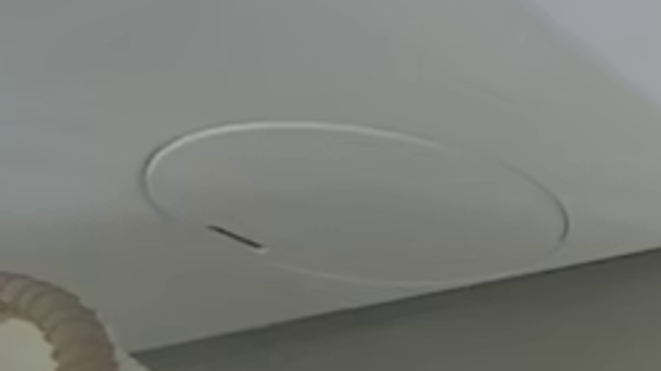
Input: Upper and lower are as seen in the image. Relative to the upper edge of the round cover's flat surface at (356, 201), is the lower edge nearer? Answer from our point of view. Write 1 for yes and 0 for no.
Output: 0
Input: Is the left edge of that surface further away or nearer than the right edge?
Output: further away
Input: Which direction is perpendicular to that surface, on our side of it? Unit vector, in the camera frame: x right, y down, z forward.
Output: (-0.21, 0.88, -0.43)
